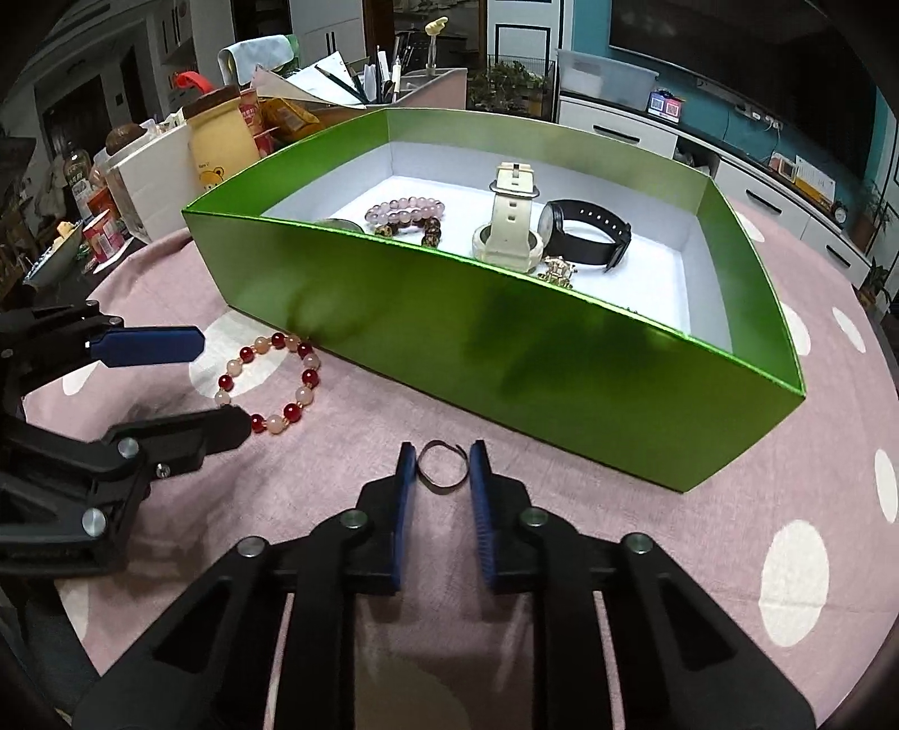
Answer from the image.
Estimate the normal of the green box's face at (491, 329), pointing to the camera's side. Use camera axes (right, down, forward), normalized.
(-0.44, 0.72, -0.54)
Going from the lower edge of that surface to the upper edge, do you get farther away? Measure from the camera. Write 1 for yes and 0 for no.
0
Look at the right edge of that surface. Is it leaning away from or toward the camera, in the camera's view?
toward
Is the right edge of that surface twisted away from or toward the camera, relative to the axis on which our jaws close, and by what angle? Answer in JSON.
{"direction": "toward", "degrees": 26}
